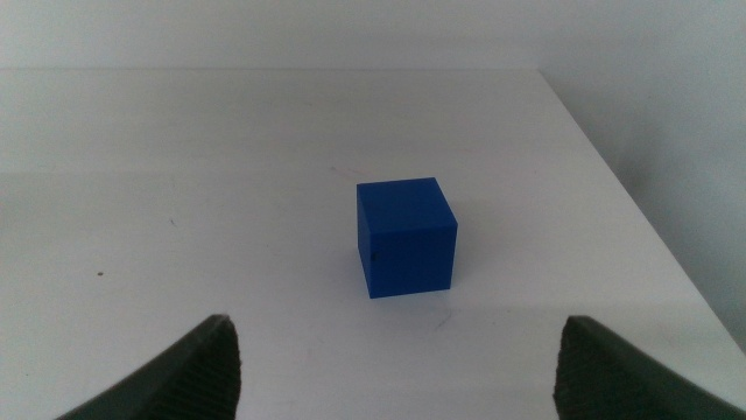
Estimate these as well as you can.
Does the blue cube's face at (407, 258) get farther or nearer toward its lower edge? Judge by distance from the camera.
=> farther
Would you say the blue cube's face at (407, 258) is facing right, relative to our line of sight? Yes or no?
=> yes
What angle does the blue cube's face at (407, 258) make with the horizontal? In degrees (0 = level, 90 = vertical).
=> 88 degrees
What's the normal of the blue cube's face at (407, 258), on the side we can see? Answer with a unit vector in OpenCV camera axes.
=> [0.16, 0.59, -0.79]
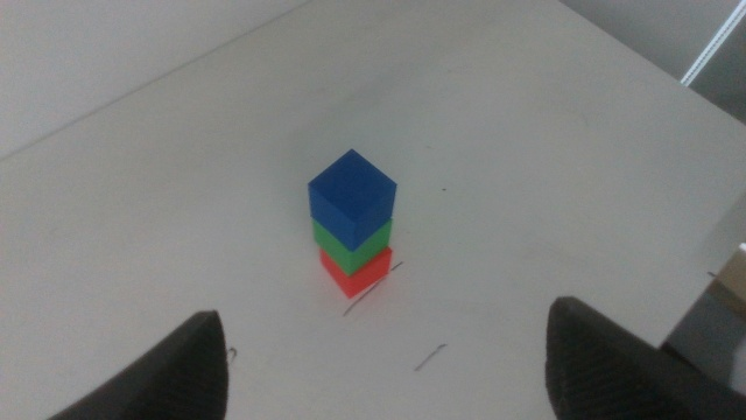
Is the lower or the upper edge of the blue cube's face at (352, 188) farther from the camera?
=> upper
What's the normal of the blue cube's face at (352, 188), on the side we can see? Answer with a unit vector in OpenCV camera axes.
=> [-0.02, -0.50, -0.87]
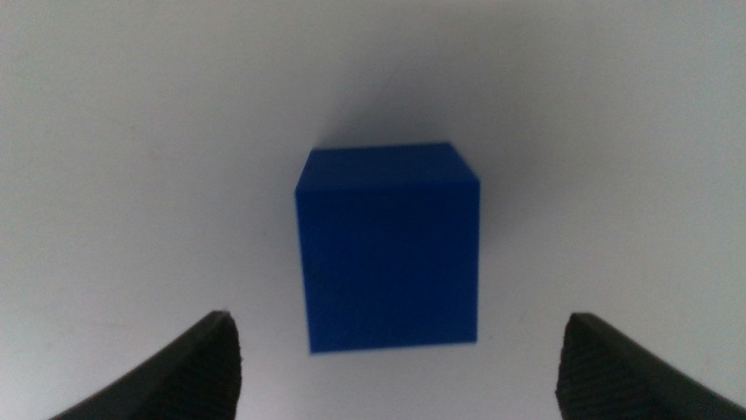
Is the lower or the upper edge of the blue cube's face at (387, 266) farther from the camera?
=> lower
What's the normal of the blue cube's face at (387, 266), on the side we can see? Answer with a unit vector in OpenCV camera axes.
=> [0.02, 0.29, -0.96]
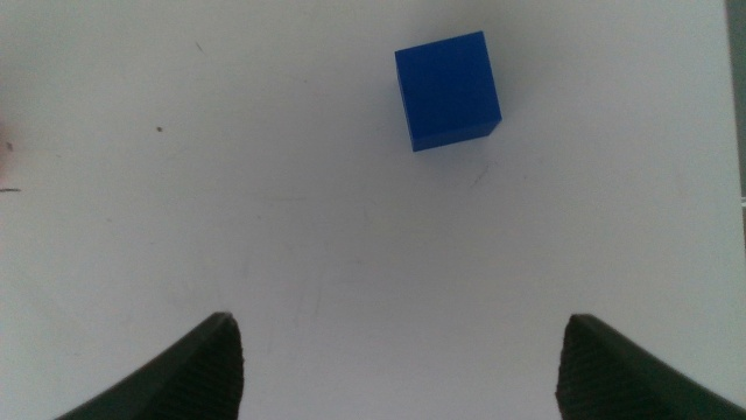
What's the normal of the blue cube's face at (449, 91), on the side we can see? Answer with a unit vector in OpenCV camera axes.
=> [-0.08, -0.07, -0.99]
